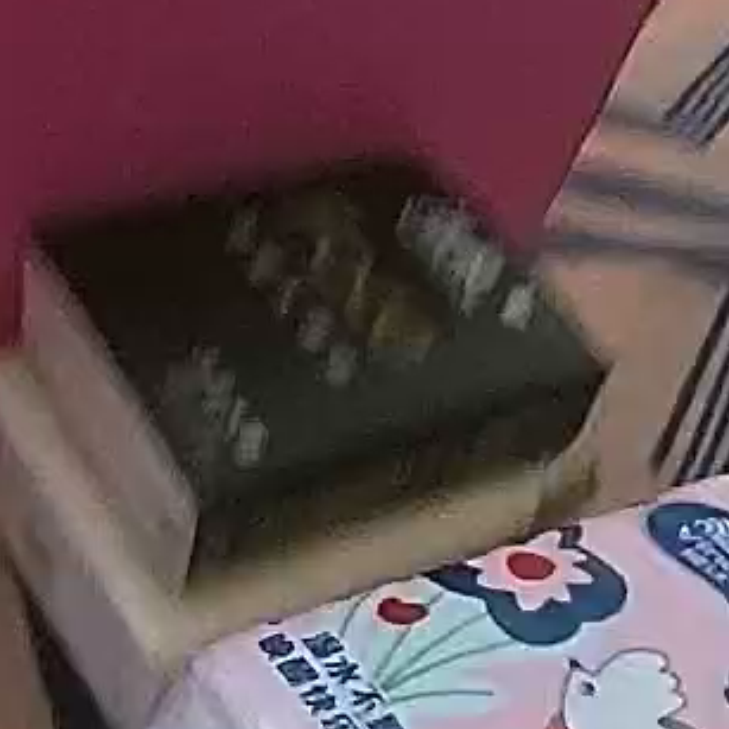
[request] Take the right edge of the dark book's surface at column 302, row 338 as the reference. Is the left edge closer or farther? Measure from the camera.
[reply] closer
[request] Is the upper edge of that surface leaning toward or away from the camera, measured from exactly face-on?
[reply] away
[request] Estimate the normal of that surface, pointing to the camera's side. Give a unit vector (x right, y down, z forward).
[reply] x=0.24, y=-0.71, z=-0.67
